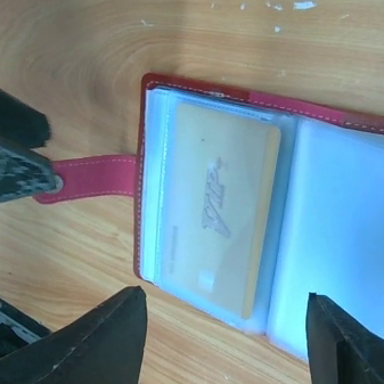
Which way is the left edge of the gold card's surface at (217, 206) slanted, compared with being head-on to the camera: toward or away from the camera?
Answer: away from the camera
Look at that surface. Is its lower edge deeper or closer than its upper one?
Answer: deeper
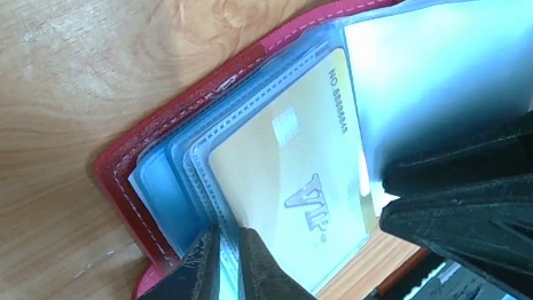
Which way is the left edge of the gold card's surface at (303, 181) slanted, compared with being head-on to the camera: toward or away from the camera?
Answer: toward the camera
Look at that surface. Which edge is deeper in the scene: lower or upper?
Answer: the lower edge
